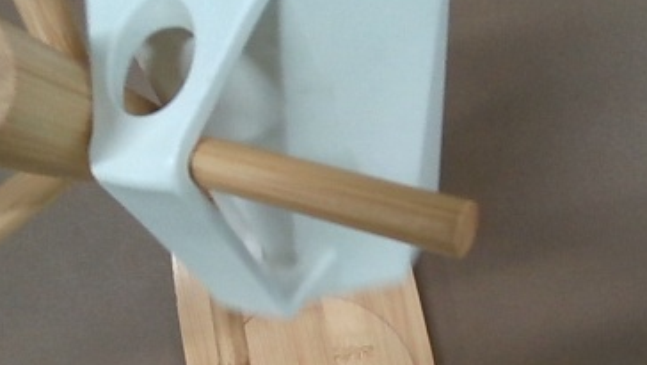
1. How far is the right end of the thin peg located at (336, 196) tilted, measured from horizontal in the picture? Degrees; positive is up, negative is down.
-16
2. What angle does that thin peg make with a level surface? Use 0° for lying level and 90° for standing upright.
21 deg
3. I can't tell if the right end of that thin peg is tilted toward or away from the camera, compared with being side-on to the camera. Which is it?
toward the camera
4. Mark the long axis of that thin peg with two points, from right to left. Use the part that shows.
(475, 236) and (192, 154)
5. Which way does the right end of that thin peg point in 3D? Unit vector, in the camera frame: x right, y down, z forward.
x=0.85, y=0.24, z=-0.48
